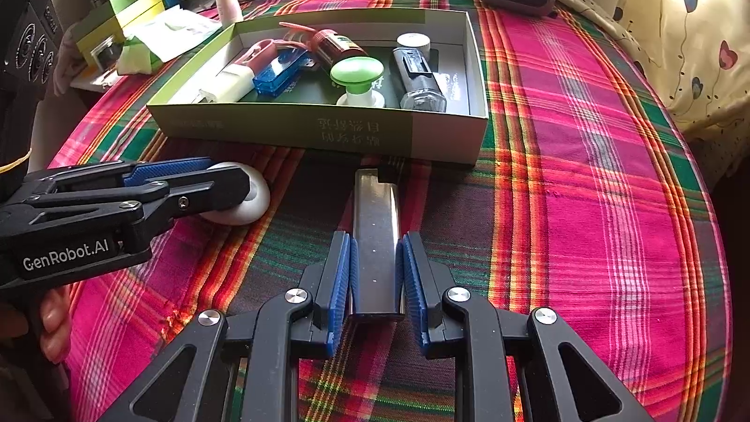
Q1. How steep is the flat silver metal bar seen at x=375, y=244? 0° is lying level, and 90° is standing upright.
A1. 3°

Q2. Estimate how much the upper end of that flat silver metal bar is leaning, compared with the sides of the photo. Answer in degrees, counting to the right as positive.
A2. 0

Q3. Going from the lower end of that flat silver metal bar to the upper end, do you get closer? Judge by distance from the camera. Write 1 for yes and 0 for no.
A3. 0

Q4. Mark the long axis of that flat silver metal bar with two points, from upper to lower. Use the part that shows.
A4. x=375, y=169 and x=375, y=318

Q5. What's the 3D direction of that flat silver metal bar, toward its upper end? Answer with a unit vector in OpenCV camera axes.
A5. [0.00, -0.83, 0.55]

